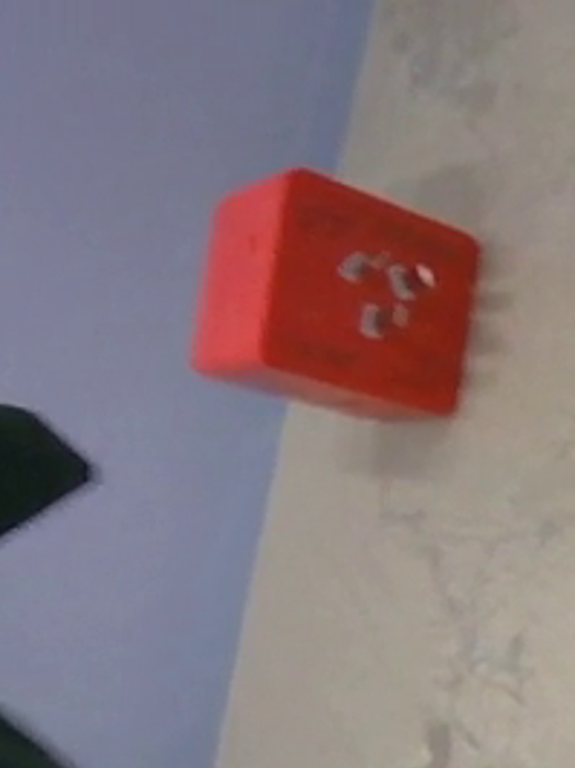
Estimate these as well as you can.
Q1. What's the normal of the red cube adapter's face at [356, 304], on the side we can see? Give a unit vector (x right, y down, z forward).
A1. x=0.33, y=-0.03, z=-0.94

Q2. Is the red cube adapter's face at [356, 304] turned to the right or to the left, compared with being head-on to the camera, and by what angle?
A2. To the right by 22 degrees.

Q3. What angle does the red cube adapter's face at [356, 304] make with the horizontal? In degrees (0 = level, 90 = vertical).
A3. 90 degrees.

